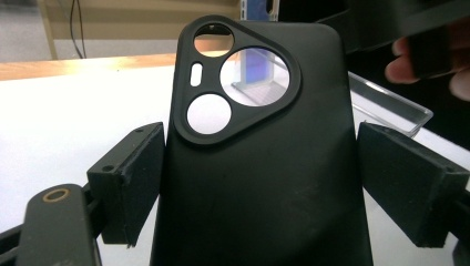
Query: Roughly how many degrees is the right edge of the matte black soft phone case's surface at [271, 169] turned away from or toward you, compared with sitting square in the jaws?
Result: 0°
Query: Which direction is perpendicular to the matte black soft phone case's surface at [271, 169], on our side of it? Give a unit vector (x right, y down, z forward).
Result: [0.00, -0.24, -0.97]
